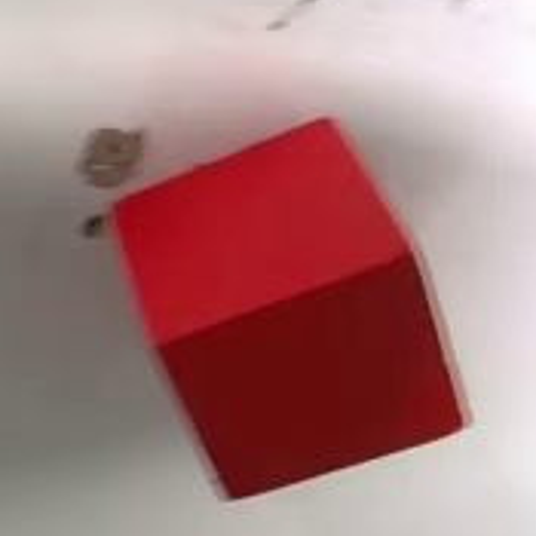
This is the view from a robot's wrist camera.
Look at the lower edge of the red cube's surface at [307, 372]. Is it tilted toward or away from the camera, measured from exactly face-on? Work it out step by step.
Normal (right, down, forward): x=0.29, y=0.54, z=-0.79
Result: away
